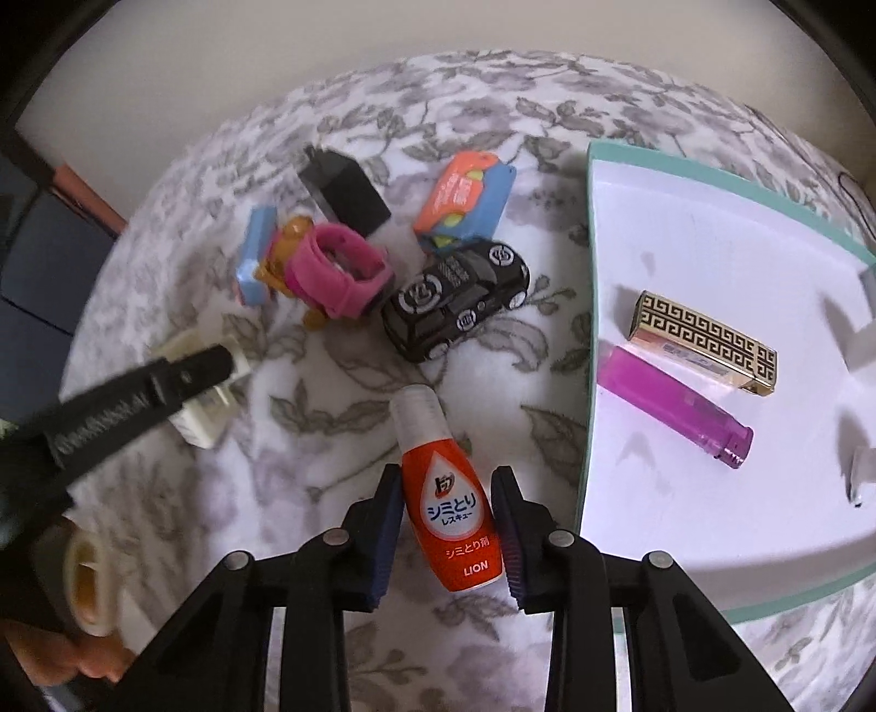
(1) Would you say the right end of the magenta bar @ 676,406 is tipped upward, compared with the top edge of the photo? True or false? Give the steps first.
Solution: Ends: right 747,454; left 601,360
Result: false
